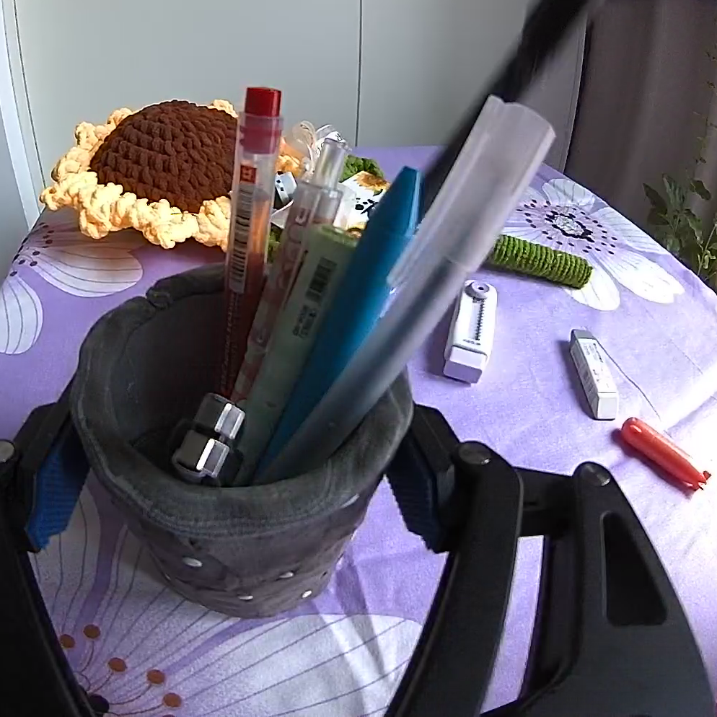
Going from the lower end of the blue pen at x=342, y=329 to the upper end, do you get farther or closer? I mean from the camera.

closer

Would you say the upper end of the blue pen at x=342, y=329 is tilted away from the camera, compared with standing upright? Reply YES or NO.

YES

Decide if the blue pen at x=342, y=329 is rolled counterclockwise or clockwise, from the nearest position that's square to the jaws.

clockwise

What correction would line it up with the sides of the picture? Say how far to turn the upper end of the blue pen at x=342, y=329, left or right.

turn it left by 27°

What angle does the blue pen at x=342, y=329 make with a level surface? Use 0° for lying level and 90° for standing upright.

62°

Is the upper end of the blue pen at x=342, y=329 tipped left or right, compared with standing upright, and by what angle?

right by 20°

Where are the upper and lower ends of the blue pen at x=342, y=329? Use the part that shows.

x=416, y=170 and x=257, y=481

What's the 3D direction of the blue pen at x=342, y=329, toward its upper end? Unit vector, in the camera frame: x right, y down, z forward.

(0.45, -0.83, -0.34)

